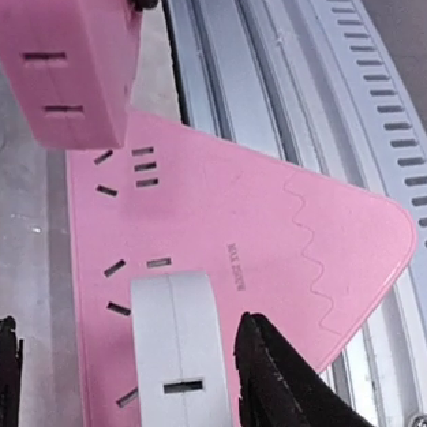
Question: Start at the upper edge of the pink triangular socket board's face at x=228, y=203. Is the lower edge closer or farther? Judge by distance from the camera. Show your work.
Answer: Normal (right, down, forward): (0.01, -0.38, -0.93)
Result: closer

